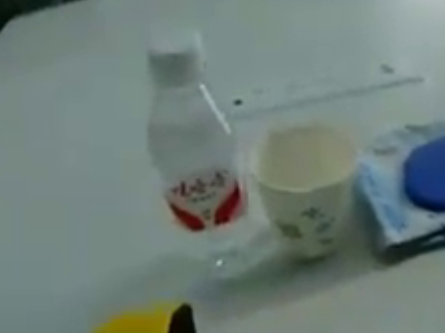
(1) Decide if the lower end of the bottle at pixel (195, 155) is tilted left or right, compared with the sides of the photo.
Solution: Right
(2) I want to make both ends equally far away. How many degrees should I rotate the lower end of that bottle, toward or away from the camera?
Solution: Turn it toward the camera by 28 deg
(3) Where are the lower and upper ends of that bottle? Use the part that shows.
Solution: (235, 271) and (169, 36)
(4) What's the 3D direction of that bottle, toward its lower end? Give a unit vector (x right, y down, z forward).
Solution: [0.23, 0.85, 0.47]
